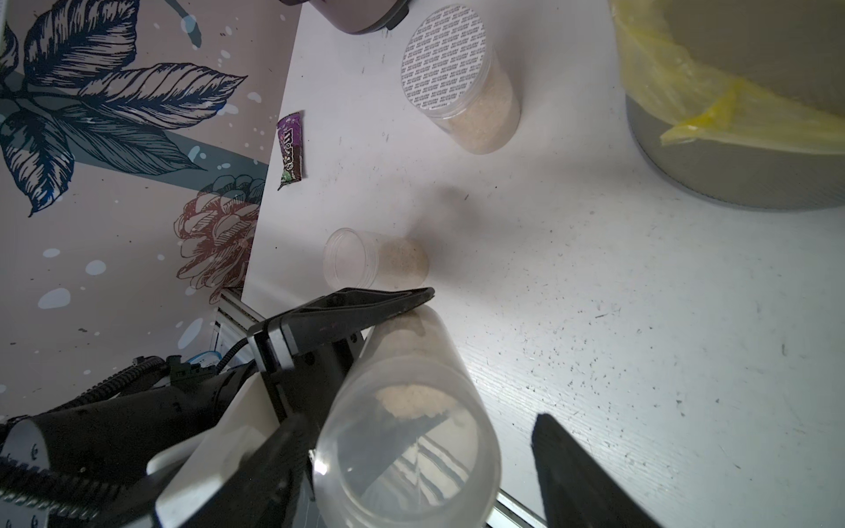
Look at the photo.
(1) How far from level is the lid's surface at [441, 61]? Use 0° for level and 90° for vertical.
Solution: 2 degrees
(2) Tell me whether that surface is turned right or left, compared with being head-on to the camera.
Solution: left
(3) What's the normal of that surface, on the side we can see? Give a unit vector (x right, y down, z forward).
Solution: [-0.51, -0.01, -0.86]
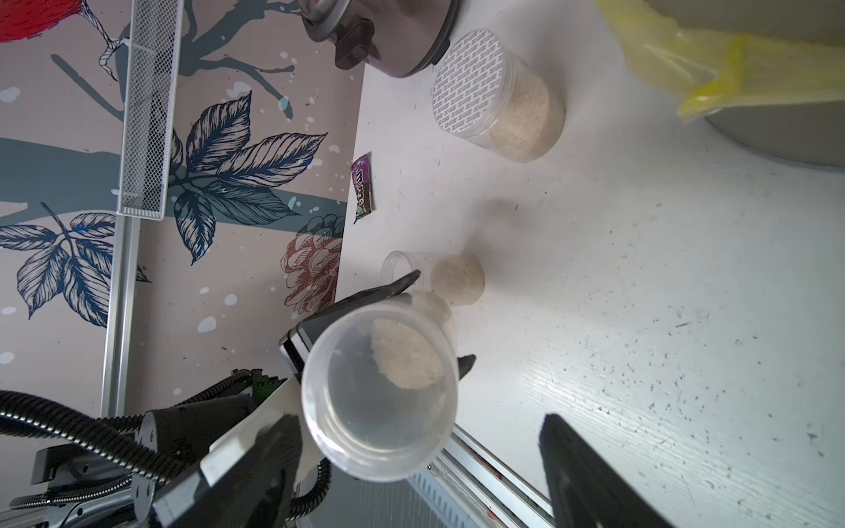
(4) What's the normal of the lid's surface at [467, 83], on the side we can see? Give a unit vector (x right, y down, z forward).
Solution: [-0.74, -0.02, -0.67]
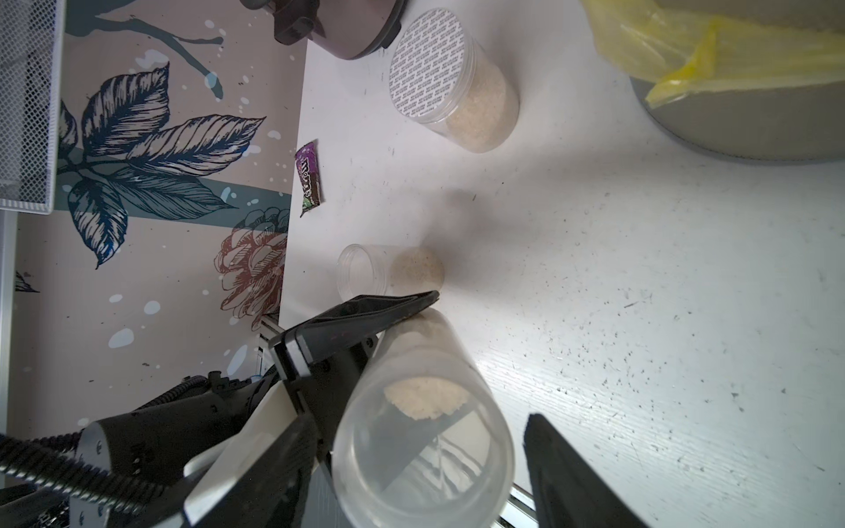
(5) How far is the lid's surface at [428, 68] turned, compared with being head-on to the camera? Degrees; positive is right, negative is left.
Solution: -41
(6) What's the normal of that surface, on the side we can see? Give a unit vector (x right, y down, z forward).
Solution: [-0.62, 0.02, -0.79]
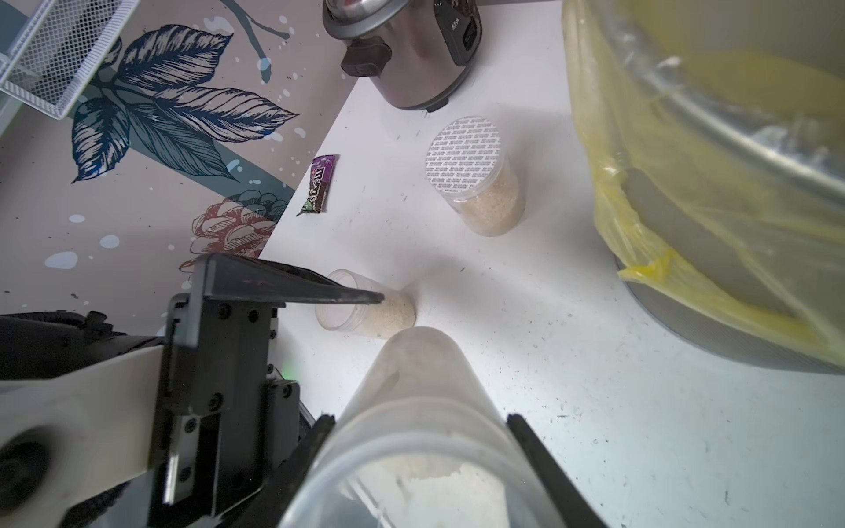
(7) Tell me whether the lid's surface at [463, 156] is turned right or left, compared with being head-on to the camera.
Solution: left
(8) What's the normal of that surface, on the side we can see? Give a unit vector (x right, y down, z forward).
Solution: [-0.47, -0.28, -0.84]
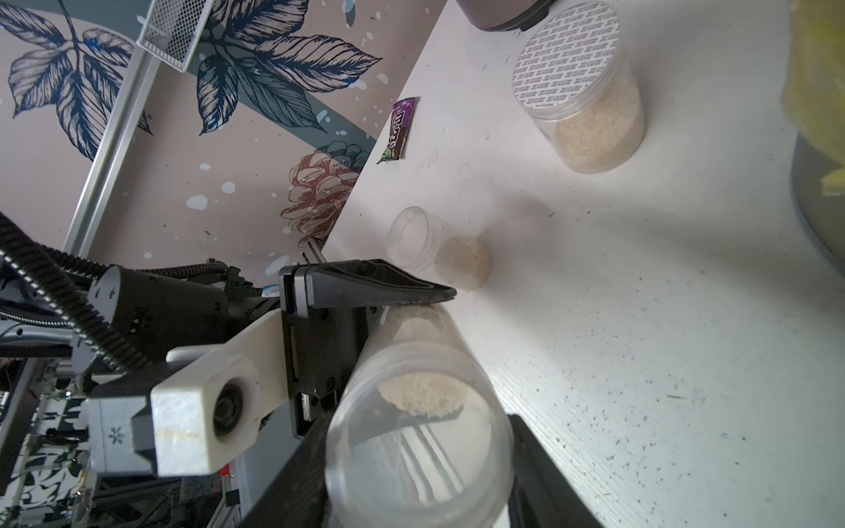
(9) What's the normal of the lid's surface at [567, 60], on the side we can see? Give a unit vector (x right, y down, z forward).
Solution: [-0.68, -0.22, -0.70]
